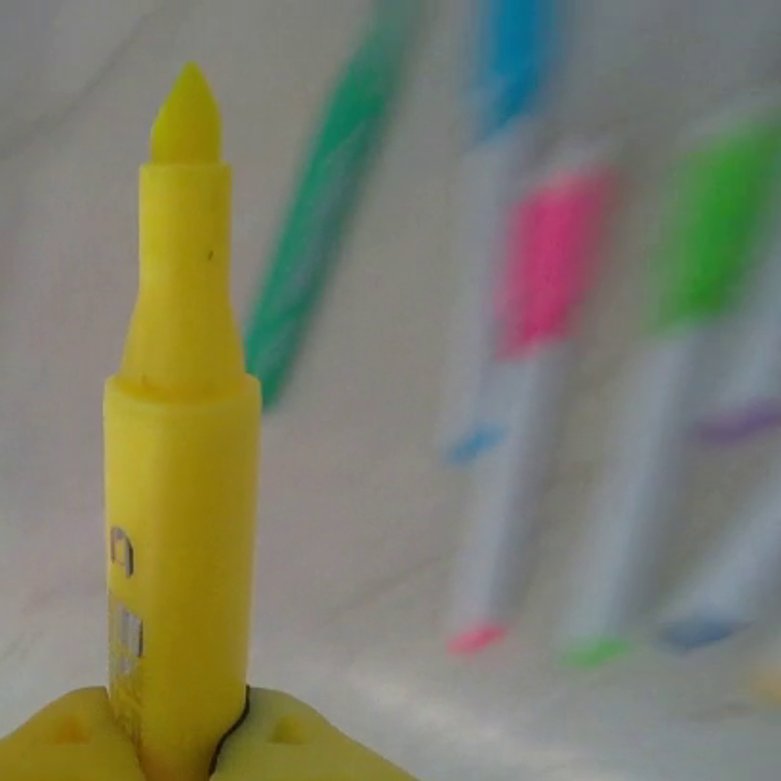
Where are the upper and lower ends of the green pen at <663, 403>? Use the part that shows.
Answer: <747, 99> and <590, 668>
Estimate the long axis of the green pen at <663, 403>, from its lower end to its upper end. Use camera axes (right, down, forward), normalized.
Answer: (0.13, -0.97, -0.21)
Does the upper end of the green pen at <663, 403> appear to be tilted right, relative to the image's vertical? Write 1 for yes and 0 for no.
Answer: 1
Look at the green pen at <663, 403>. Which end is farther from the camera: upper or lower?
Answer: lower
